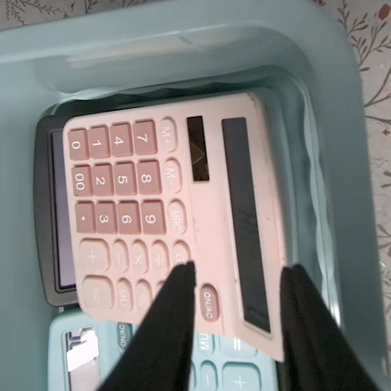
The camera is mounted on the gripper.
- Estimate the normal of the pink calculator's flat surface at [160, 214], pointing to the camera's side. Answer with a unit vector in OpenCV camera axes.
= x=-0.47, y=0.24, z=-0.85
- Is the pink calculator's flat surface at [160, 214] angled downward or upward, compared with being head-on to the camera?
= down
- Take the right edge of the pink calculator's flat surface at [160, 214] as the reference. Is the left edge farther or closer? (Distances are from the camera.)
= farther
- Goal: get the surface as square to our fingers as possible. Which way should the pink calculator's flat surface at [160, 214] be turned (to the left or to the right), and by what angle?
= turn it 22° right
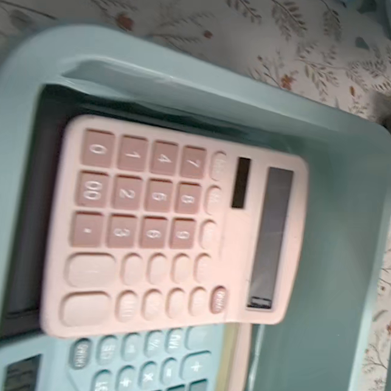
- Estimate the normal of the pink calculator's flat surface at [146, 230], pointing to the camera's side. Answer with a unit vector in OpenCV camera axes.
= x=0.28, y=0.17, z=-0.94
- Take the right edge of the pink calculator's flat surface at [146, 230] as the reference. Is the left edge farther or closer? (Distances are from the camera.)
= closer
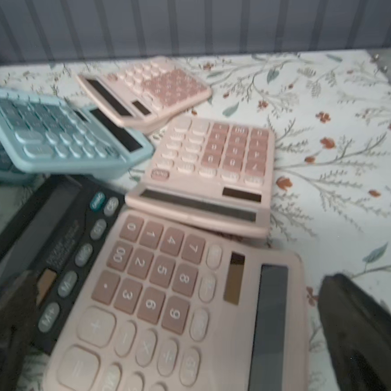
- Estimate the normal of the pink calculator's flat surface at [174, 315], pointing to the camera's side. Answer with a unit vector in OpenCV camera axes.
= x=-0.03, y=-0.56, z=-0.83
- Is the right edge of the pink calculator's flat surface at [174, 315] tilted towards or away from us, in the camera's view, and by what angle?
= 5° towards
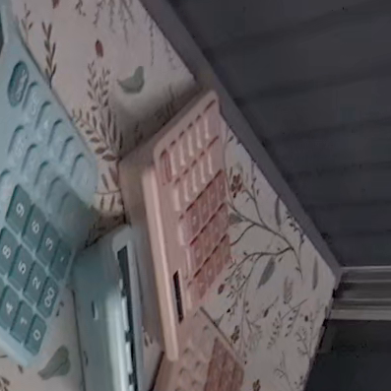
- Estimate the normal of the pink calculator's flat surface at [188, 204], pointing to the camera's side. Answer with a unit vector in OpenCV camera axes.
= x=0.92, y=-0.07, z=-0.38
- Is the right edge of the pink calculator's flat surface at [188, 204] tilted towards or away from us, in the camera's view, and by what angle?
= 67° away
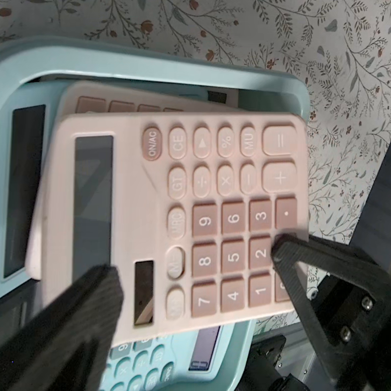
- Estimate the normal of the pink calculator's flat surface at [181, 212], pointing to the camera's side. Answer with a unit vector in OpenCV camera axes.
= x=0.18, y=0.24, z=-0.95
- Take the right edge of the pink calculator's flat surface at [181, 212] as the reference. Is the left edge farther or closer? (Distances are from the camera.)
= closer
